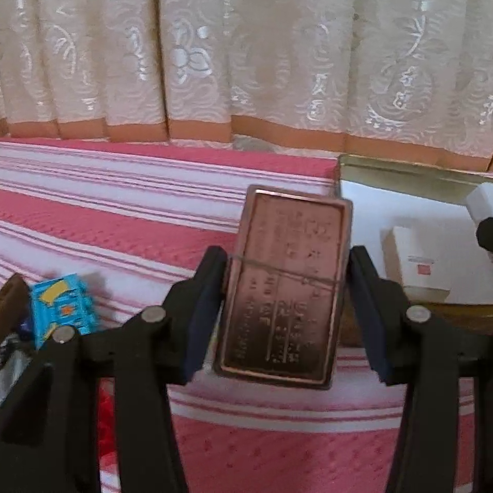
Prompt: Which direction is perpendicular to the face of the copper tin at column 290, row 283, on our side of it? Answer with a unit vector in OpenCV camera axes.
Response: (-0.06, -0.29, -0.96)

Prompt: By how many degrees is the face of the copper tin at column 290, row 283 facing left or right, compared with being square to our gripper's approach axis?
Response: 4° right

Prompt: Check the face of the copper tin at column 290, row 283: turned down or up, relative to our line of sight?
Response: up

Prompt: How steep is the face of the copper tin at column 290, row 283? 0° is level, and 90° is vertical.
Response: 30°

